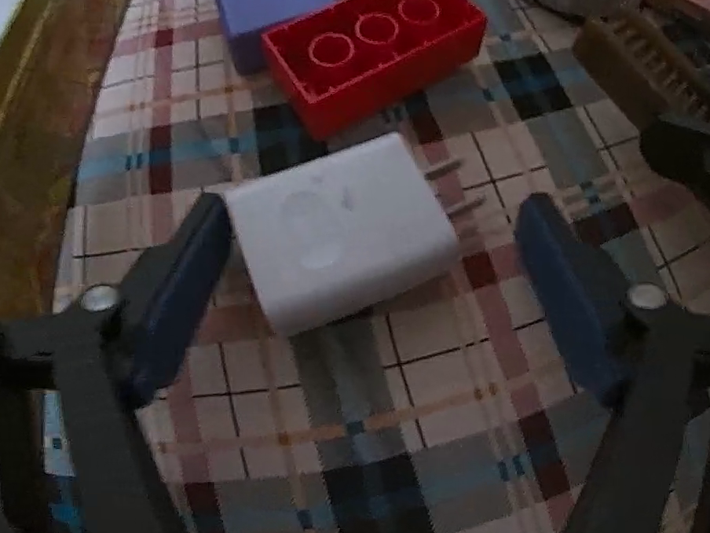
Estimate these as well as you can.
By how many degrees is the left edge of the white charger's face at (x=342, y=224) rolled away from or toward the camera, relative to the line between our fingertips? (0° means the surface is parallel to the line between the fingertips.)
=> Toward by 1°.
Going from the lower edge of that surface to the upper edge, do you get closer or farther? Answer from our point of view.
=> Farther.
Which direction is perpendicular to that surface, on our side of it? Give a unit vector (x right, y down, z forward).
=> [0.00, -0.27, -0.96]
